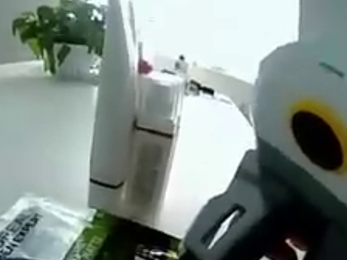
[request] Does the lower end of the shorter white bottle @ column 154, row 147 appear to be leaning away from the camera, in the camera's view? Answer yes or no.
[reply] Yes
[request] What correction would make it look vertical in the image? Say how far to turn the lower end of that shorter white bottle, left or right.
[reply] Turn it 8 deg right
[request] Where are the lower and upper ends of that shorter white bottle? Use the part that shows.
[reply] column 140, row 223 and column 162, row 71
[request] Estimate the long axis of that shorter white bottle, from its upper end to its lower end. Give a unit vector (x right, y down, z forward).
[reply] (-0.19, 0.97, 0.17)
